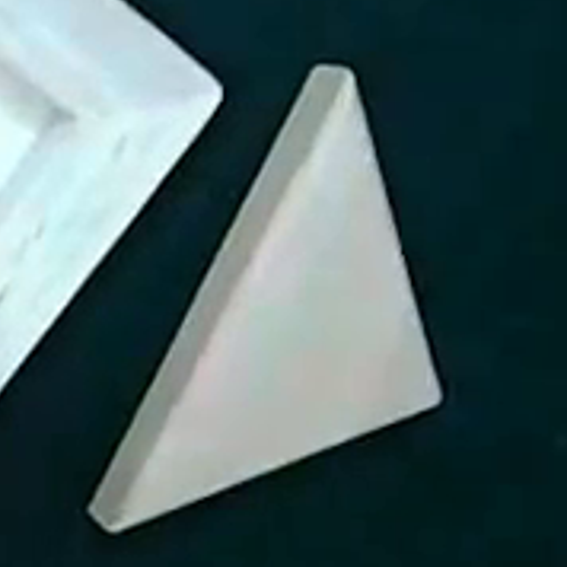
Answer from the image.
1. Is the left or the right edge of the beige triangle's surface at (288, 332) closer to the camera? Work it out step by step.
Normal (right, down, forward): x=0.41, y=0.18, z=-0.89
Result: the left edge
